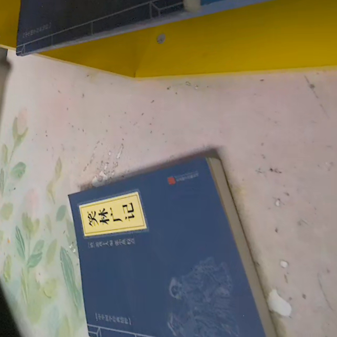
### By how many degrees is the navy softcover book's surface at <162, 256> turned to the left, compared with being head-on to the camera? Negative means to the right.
44

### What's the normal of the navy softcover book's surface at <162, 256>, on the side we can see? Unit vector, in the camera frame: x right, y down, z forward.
x=-0.67, y=-0.06, z=-0.74

